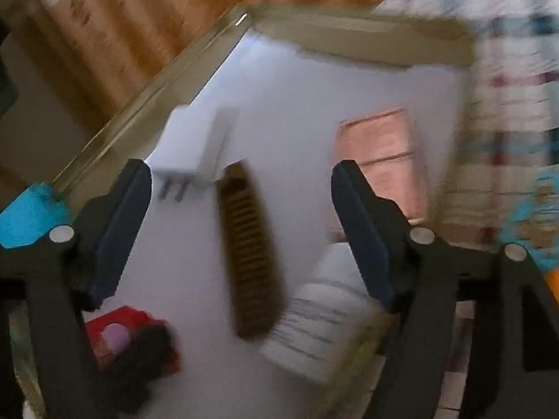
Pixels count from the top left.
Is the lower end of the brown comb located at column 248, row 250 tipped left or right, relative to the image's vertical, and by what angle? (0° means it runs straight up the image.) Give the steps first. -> Ends: lower column 264, row 336; upper column 232, row 162
Result: right by 10 degrees
